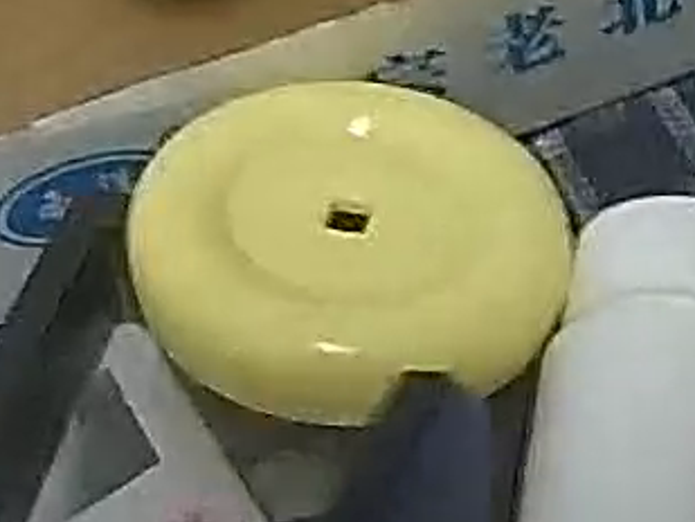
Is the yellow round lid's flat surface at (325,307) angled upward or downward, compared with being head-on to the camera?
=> up
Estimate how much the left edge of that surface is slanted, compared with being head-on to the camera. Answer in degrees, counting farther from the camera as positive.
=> 1
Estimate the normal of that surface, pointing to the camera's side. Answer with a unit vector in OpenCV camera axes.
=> (0.00, -0.72, -0.69)
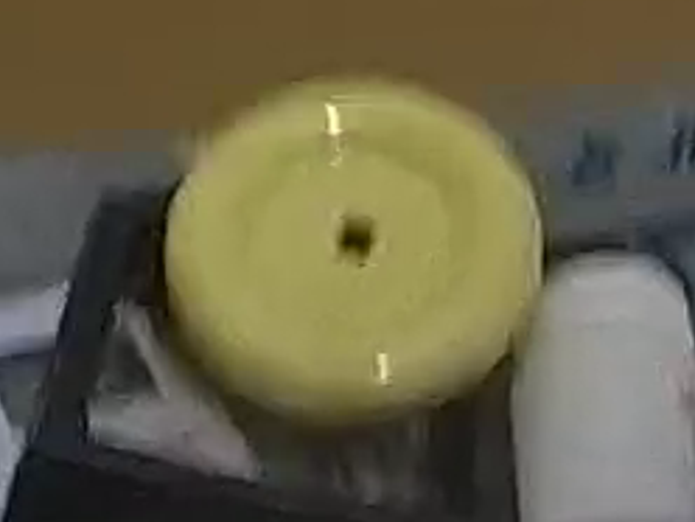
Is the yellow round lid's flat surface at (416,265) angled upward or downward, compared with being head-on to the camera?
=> up
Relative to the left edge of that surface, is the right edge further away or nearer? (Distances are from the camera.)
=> further away
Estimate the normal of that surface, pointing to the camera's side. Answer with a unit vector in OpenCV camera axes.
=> (0.13, -0.39, -0.91)
